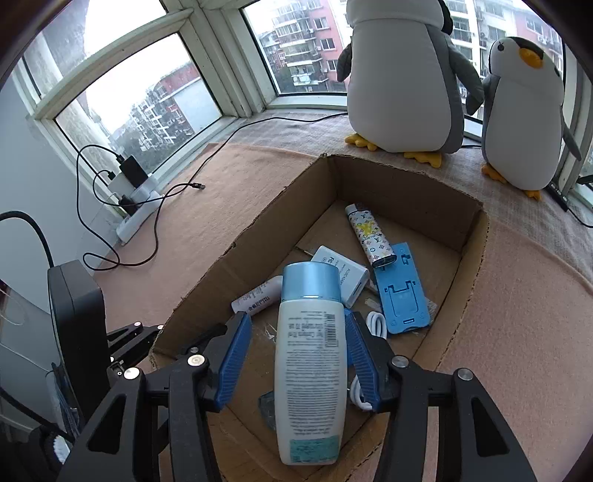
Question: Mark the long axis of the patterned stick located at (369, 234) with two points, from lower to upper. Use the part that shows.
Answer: (386, 266) and (351, 204)

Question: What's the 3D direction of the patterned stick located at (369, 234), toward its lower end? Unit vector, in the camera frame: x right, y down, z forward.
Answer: x=0.13, y=0.64, z=-0.75

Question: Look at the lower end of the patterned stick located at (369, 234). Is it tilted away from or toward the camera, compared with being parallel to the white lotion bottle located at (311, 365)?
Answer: toward the camera

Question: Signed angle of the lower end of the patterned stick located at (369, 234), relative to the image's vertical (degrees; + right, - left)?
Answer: 29

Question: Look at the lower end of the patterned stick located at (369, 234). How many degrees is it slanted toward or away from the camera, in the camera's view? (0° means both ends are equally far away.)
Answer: toward the camera by 45°

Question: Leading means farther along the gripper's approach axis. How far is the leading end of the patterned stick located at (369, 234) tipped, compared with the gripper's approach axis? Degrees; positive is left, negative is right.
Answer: 9

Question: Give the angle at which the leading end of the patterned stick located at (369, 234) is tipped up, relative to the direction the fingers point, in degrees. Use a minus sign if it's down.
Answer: 30

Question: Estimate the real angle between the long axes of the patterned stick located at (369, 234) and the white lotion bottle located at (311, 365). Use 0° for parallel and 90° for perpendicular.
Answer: 21°

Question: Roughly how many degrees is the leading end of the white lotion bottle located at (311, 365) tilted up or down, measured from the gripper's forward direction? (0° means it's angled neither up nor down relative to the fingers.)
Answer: up by 49°

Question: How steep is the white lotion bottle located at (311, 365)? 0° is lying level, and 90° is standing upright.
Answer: 5°

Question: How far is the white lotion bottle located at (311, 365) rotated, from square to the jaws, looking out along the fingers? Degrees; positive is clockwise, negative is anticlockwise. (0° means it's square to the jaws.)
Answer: 3

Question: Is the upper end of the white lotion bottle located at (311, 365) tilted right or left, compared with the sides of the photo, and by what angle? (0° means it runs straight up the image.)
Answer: right by 2°

